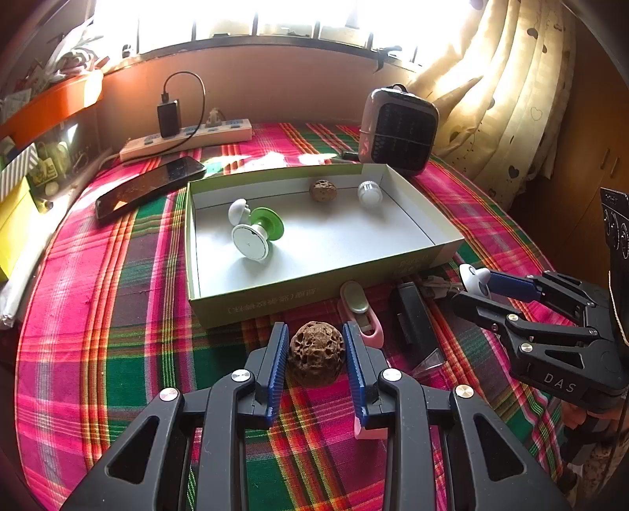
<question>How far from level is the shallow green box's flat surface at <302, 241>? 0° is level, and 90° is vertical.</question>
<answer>1°</answer>
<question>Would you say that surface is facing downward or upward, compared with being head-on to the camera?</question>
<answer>Upward</answer>
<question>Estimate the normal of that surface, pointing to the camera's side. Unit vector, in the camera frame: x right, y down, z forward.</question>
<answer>x=0.13, y=-0.68, z=-0.72</answer>
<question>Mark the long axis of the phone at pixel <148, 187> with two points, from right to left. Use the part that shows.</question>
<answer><203, 162> and <96, 217></answer>
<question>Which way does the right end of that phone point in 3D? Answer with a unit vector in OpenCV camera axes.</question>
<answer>x=0.65, y=-0.49, z=0.58</answer>
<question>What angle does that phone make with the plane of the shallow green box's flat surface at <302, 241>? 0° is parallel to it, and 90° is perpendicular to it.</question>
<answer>0°</answer>
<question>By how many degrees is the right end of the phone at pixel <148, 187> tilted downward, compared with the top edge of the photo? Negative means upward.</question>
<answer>-27</answer>
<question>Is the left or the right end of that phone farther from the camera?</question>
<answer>The right end</answer>
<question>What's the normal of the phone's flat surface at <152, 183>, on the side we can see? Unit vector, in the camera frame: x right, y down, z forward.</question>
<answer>x=0.12, y=-0.69, z=-0.71</answer>
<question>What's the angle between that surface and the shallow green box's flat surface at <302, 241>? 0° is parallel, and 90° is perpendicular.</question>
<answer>1°</answer>
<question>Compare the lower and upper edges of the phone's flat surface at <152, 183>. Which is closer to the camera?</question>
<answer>The lower edge</answer>
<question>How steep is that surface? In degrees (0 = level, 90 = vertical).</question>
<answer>1°</answer>
